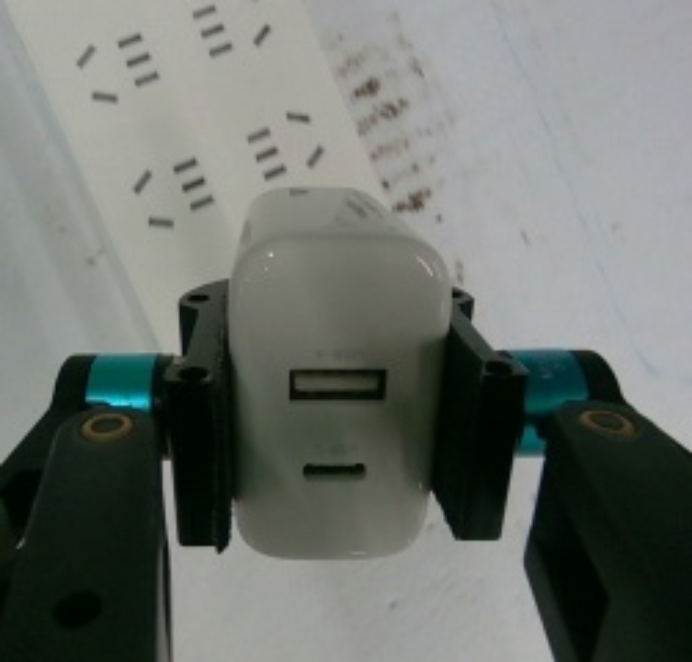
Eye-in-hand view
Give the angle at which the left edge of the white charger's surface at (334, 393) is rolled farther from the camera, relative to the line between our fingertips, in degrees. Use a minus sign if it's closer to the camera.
-1

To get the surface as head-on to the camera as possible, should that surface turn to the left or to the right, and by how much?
Turn it left by 8 degrees.

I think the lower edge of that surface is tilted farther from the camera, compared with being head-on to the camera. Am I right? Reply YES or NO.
YES

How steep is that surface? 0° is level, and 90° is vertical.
17 degrees.

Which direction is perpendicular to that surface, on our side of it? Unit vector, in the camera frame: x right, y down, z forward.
[0.15, 0.28, -0.95]

